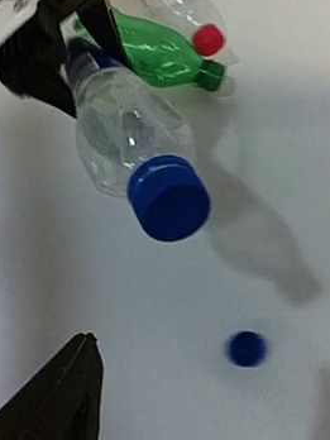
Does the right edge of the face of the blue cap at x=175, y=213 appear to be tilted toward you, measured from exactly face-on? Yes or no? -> No
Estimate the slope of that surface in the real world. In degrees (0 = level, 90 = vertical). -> 57 deg
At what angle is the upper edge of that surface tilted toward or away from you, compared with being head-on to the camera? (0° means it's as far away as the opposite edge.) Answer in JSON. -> {"direction": "toward", "degrees": 37}
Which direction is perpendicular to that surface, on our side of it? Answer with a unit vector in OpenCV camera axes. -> [0.28, 0.59, -0.76]
